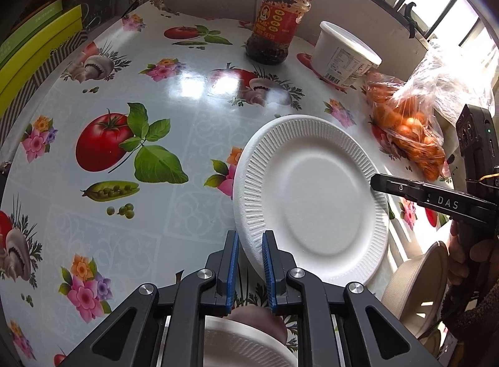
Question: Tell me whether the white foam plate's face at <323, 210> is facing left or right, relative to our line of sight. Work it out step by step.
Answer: Normal (right, down, forward): (0.27, -0.33, -0.90)
Result: right

